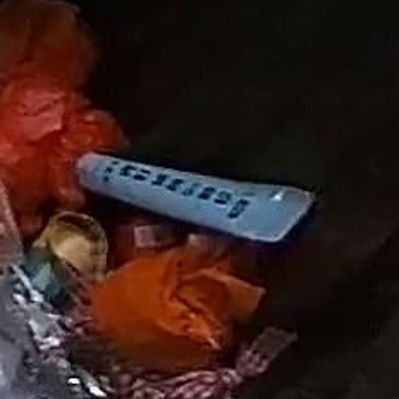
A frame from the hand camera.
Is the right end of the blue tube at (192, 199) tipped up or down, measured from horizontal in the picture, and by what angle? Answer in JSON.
{"direction": "down", "degrees": 14}
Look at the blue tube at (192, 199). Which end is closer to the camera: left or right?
right
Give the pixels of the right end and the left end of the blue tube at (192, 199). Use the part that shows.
(308, 226) and (78, 167)
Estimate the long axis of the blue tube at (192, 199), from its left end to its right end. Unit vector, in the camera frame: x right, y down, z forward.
[0.80, 0.22, -0.55]
